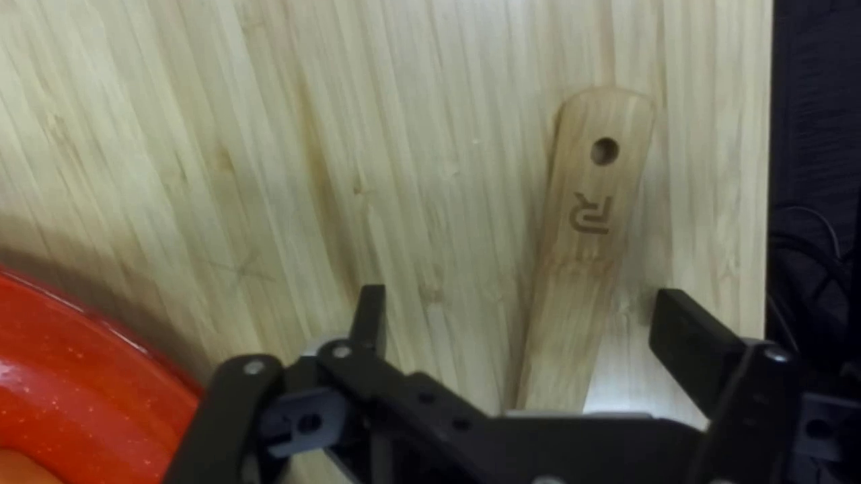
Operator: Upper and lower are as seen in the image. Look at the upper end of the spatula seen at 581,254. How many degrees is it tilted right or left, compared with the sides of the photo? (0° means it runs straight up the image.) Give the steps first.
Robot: Ends: upper 611,86; lower 552,418
Result: Right by 10 degrees
